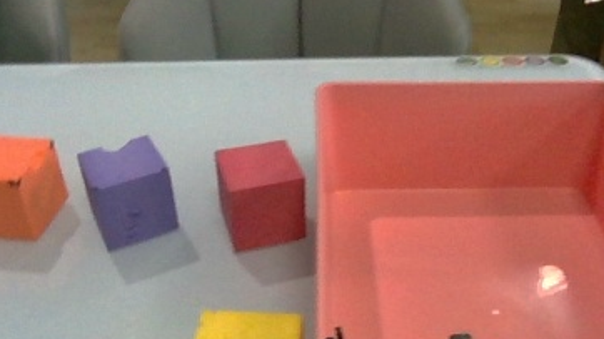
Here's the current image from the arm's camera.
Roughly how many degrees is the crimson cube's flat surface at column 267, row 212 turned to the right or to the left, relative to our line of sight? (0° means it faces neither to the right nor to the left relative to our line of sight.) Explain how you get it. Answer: Normal (right, down, forward): (0.26, 0.56, -0.78)
Result: 16° right
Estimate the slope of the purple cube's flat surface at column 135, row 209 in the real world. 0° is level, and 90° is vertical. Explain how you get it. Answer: Normal (right, down, forward): (0.45, 0.55, -0.70)
Up: (-0.02, -0.83, -0.56)
Result: 86°
